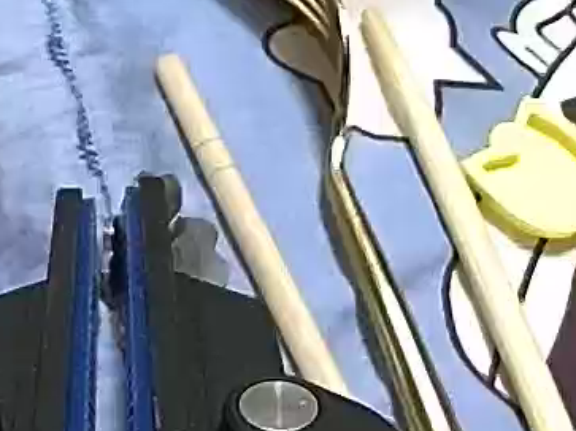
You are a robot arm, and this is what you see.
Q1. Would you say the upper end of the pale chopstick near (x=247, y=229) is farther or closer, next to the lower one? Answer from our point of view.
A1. farther

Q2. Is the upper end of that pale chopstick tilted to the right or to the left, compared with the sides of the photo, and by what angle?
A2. 27 deg left

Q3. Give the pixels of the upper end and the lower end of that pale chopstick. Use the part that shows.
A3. (x=160, y=57) and (x=333, y=401)

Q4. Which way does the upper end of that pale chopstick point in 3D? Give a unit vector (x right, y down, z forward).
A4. x=-0.43, y=-0.80, z=0.42

